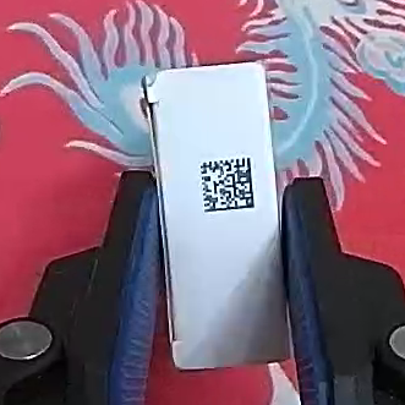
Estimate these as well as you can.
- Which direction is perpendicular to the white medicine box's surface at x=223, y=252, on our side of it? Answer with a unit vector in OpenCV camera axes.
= (-0.07, 0.21, -0.98)
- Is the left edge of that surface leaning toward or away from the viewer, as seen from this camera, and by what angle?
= away by 3°
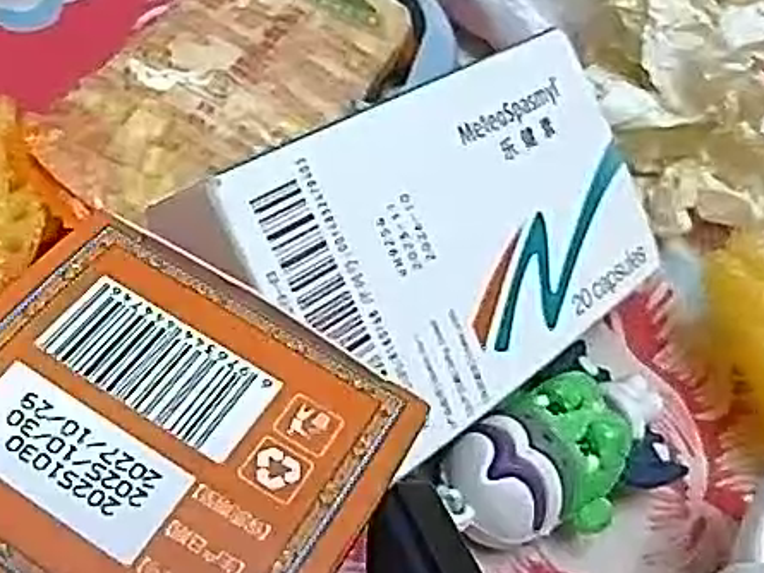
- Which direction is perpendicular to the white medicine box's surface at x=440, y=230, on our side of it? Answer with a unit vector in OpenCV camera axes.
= (0.64, -0.19, -0.74)
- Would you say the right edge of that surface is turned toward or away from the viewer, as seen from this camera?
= away
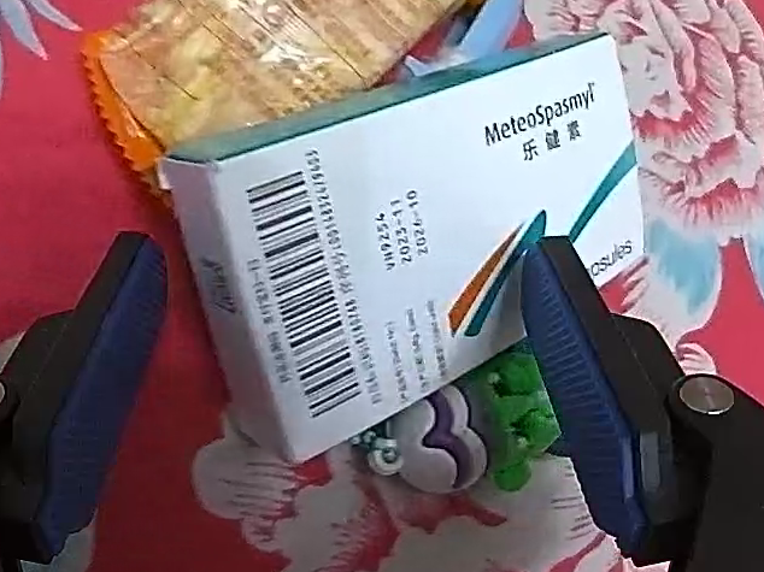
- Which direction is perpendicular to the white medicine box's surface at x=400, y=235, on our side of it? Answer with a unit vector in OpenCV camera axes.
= (0.57, 0.19, -0.80)
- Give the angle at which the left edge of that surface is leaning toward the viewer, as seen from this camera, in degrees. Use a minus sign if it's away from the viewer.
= 37
